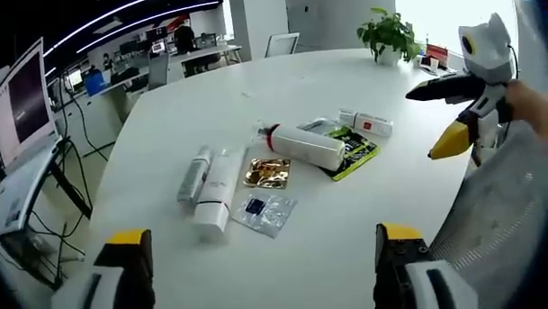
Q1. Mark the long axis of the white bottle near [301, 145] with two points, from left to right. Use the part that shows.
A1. [258, 131] and [343, 159]

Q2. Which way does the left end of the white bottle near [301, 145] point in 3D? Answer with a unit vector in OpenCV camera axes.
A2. (-0.83, -0.32, 0.46)

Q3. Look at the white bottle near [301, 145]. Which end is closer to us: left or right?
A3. Right

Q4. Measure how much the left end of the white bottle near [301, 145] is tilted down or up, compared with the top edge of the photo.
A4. Up by 18°

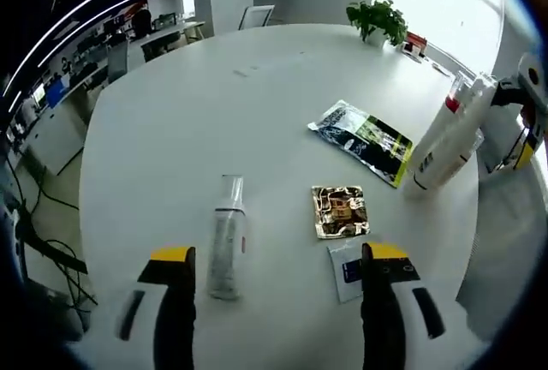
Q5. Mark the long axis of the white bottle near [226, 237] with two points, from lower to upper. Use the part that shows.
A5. [220, 300] and [235, 174]

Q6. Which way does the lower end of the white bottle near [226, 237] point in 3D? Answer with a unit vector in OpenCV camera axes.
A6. (-0.02, 0.85, -0.53)

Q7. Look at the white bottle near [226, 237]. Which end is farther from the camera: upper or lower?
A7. Upper

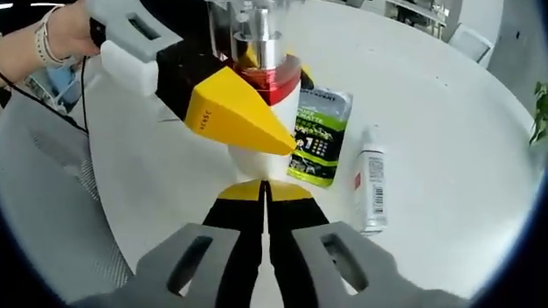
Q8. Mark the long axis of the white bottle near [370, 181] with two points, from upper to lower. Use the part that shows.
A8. [368, 128] and [366, 234]

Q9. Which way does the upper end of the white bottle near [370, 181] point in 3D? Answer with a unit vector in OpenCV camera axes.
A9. (0.27, -0.82, 0.50)

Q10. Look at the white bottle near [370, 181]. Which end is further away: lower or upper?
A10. Upper

